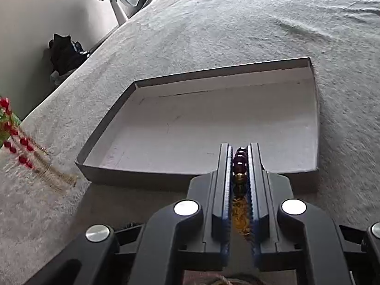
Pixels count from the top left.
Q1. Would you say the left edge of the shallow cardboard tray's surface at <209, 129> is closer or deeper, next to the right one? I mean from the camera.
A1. Deeper.

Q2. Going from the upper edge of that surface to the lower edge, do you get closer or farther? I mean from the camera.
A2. Closer.

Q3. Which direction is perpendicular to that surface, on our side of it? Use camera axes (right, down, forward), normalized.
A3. [-0.36, -0.67, -0.65]

